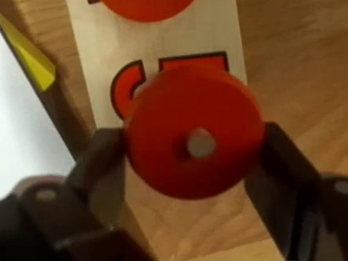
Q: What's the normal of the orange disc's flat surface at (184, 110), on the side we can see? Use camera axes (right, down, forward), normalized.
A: [0.12, 0.33, -0.94]
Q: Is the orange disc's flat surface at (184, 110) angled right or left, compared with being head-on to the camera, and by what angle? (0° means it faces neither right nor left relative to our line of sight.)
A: 9° right.
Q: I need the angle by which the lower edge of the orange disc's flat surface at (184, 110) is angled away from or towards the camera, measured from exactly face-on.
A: 17° away.
